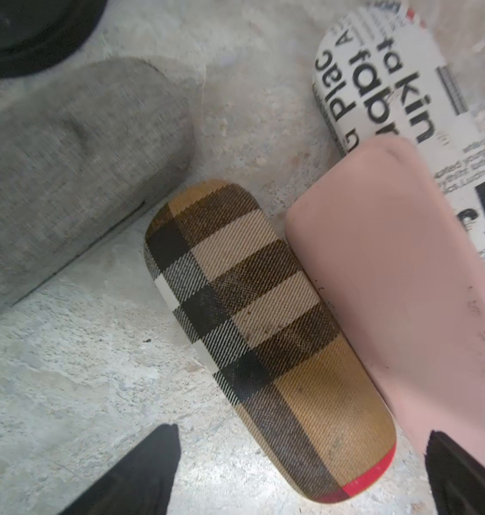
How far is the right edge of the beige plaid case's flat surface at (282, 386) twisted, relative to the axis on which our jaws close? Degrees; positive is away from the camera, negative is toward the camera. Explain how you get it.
Normal (right, down, forward): [-0.26, 0.04, -0.97]
Line between the fingertips: [0.98, -0.01, -0.21]
Result: -2
